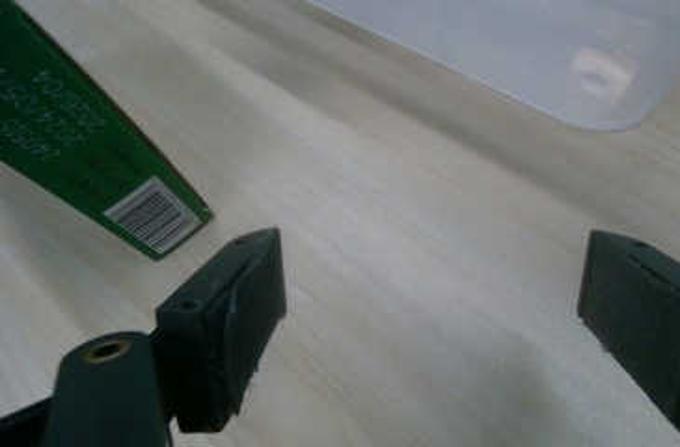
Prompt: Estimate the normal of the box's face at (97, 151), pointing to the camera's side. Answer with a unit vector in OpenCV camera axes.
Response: (0.65, 0.58, -0.50)

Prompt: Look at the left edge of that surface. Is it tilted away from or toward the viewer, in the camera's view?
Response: Toward the viewer.

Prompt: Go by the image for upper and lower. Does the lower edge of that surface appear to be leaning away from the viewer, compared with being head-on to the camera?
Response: Yes.

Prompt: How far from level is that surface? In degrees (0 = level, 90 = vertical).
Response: 87 deg.

